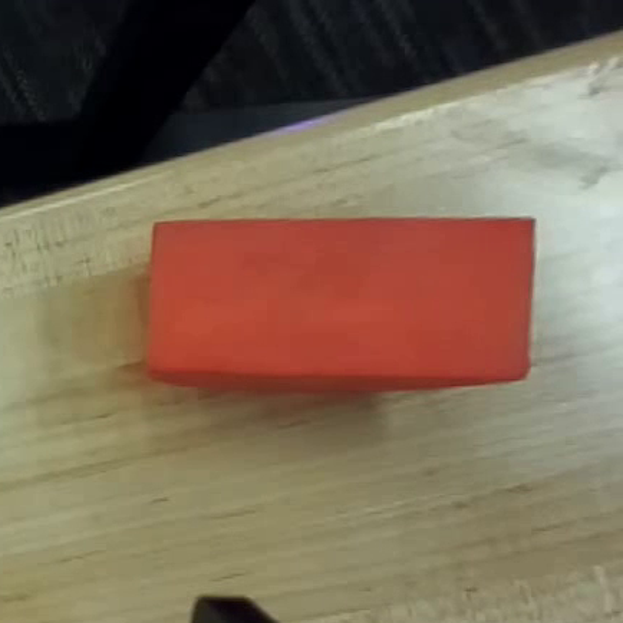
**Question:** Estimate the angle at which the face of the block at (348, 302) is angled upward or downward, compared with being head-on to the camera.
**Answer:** Upward by 11°.

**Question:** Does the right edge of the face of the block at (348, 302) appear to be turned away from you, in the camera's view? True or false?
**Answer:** True.

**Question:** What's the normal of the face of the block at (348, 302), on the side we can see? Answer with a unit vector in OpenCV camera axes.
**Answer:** x=0.30, y=-0.17, z=-0.94

